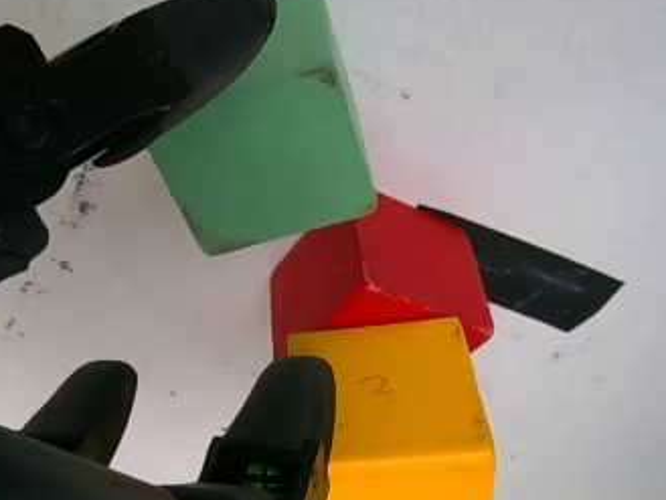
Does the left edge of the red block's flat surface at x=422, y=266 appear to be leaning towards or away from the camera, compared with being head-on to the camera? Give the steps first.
Normal (right, down, forward): (0.56, -0.65, -0.52)
Result: Towards.
